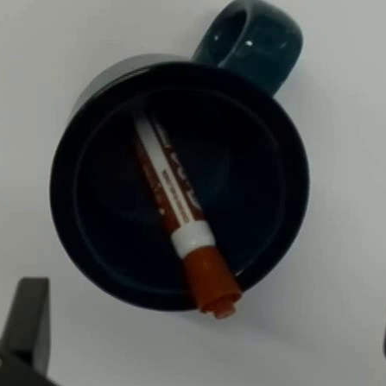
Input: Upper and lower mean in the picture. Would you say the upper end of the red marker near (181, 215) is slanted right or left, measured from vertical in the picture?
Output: Left.
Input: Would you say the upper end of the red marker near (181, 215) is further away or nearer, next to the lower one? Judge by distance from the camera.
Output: Further away.
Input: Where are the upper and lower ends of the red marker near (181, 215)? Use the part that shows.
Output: (140, 113) and (222, 318)
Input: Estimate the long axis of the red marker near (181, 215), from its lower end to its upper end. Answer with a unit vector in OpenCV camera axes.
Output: [-0.35, -0.84, 0.42]
